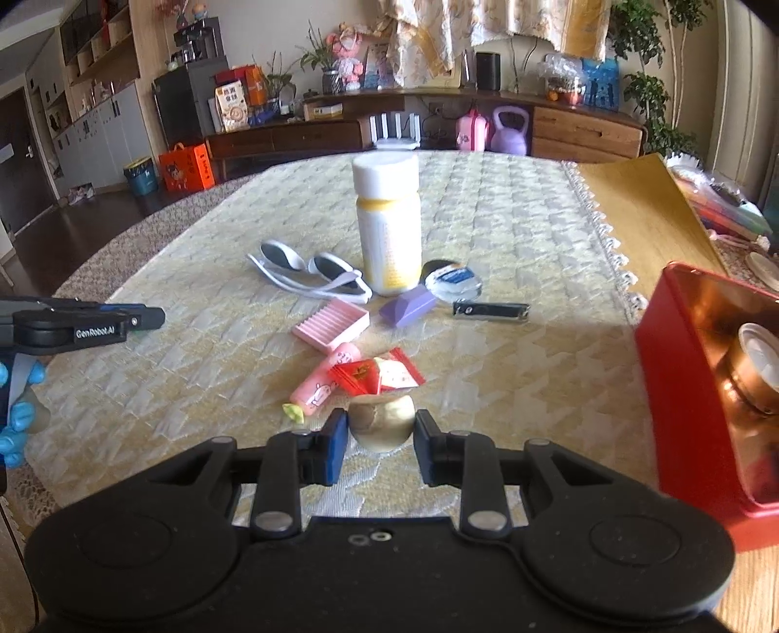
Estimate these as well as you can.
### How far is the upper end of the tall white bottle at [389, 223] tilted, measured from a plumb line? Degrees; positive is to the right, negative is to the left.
1

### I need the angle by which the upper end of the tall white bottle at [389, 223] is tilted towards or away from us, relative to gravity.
1 degree away

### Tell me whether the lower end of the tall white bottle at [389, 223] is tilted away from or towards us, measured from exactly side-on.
Away

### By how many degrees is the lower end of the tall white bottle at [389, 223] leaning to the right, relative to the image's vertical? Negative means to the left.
4

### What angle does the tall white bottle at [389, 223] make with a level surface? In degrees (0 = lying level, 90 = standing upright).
89 degrees

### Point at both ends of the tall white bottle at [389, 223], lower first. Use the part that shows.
[394, 295] and [384, 152]

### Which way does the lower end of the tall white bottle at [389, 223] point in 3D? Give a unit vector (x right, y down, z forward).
(0.06, 0.76, 0.65)

